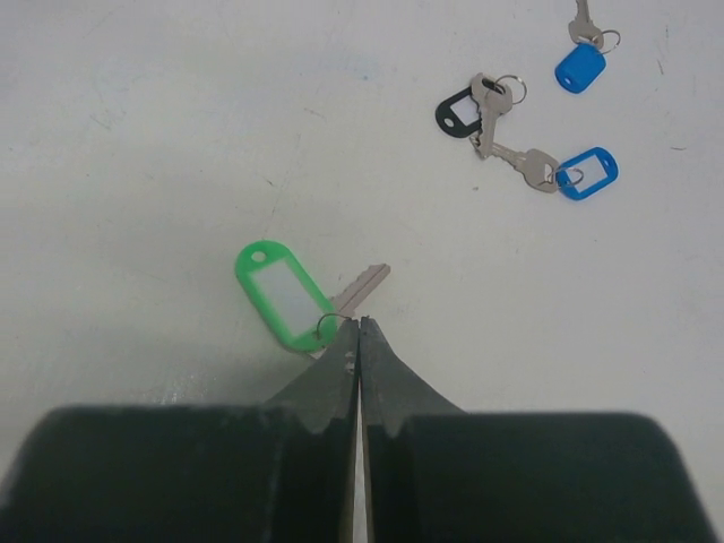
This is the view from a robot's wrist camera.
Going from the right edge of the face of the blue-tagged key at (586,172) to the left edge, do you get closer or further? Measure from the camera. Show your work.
Normal (right, down, forward): x=0.33, y=-0.30, z=-0.90
Result: closer
